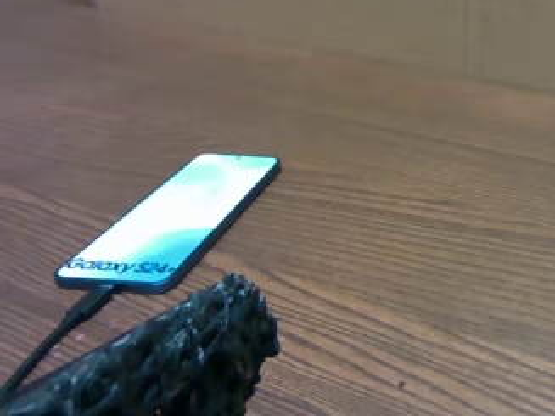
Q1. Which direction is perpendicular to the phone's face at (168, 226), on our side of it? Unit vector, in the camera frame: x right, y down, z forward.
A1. [-0.20, -0.83, -0.53]

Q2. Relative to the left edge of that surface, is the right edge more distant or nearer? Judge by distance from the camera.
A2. Nearer

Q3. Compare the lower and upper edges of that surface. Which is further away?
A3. The upper edge

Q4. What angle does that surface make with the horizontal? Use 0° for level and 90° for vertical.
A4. 1 degree

